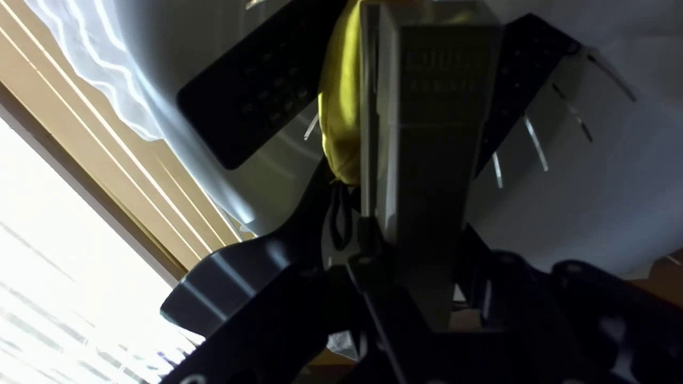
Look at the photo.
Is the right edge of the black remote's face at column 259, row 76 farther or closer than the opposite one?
Farther
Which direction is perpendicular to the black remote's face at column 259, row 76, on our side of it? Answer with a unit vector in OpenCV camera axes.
[0.61, 0.35, -0.71]
